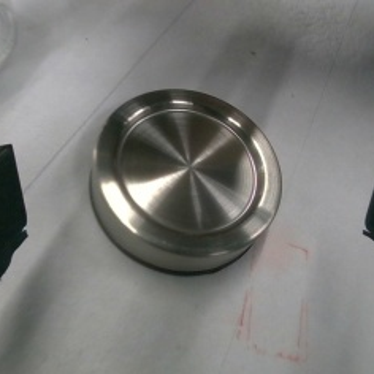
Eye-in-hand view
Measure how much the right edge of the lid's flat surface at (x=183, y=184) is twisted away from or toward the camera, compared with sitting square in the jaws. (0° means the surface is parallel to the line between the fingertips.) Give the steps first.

Normal (right, down, forward): [0.25, -0.46, -0.85]
Line between the fingertips: [1.00, 0.00, 0.04]
Result: away by 12°

